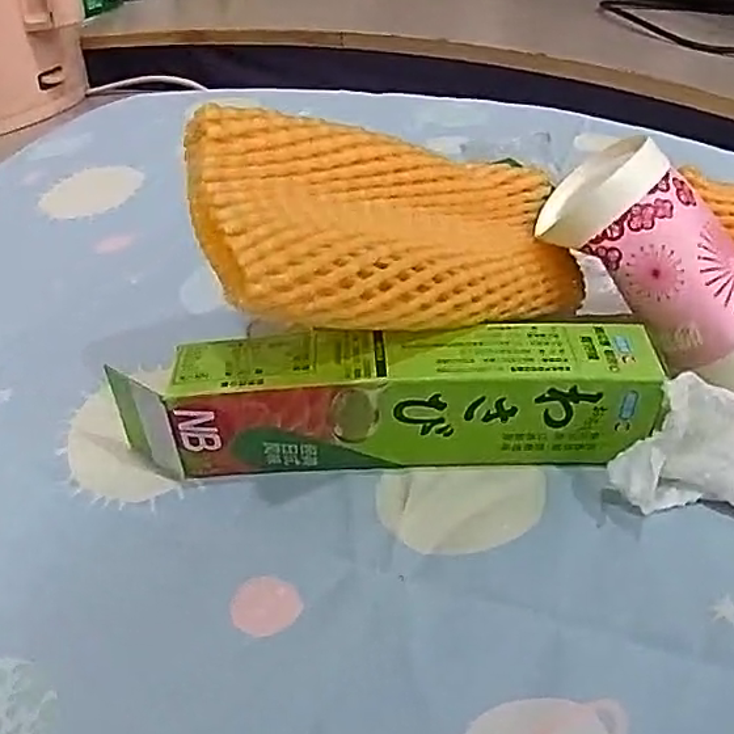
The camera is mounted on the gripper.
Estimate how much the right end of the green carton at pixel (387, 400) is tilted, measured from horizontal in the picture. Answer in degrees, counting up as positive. 4
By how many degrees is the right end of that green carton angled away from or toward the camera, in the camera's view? 1° away
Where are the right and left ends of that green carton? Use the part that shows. (664, 388) and (113, 430)
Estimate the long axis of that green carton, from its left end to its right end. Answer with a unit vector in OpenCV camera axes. x=1.00, y=-0.07, z=0.00
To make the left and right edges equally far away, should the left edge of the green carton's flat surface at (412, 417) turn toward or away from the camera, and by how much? turn it 5° away from the camera
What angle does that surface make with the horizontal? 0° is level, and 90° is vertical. 86°
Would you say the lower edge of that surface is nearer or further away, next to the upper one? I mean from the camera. further away
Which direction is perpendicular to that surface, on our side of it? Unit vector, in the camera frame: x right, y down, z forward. x=0.03, y=0.66, z=-0.75
